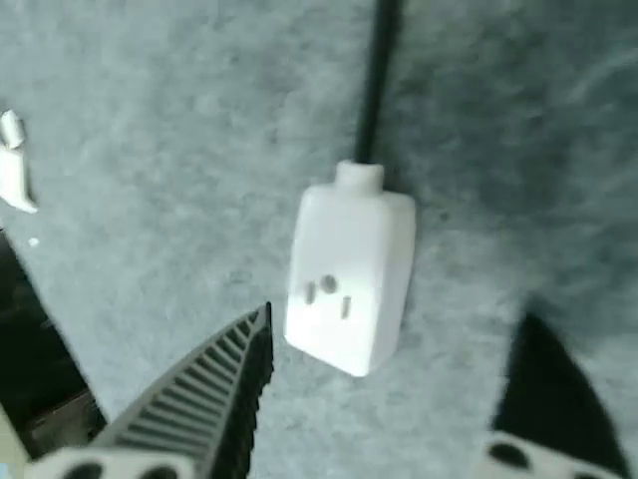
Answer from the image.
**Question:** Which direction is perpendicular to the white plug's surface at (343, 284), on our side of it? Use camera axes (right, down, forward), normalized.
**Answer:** (-0.57, 0.21, -0.80)

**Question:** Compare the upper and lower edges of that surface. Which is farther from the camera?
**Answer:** Lower.

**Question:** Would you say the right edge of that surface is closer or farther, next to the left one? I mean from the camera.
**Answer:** Closer.

